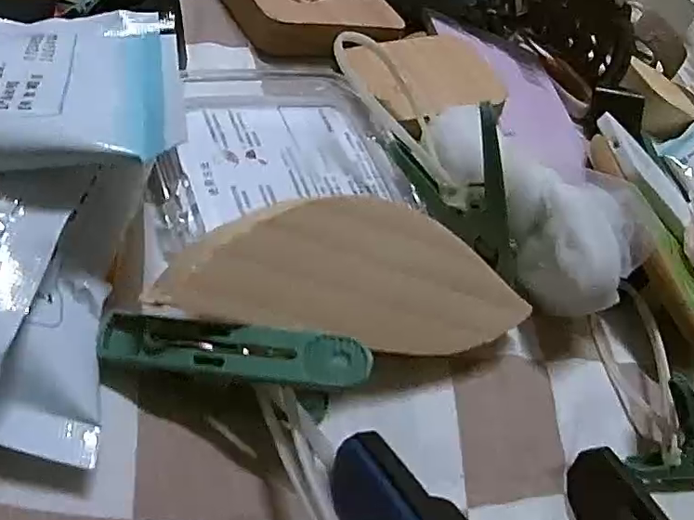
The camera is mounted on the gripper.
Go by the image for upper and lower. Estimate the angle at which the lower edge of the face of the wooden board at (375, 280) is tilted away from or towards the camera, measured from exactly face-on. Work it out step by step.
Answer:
Normal (right, down, forward): (0.55, 0.06, -0.83)
Result: Away from the camera by 7 degrees.
